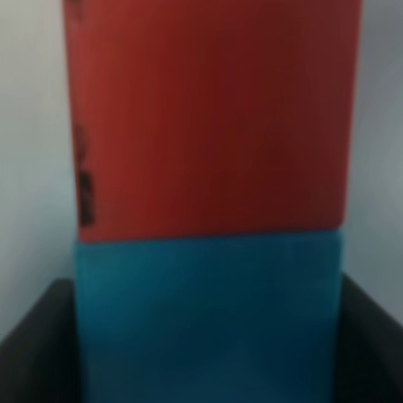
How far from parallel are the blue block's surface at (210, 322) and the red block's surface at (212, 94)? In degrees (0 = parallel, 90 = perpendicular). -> 3°
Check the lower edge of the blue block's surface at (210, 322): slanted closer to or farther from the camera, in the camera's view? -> farther from the camera
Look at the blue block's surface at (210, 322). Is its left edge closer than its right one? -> yes
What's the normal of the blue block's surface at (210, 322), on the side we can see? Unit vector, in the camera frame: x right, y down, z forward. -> [0.15, 0.30, -0.94]
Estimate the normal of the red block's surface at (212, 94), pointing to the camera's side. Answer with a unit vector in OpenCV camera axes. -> [0.15, 0.35, -0.92]
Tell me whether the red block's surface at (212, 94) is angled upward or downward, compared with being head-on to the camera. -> downward
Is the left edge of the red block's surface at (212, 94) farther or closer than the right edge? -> closer
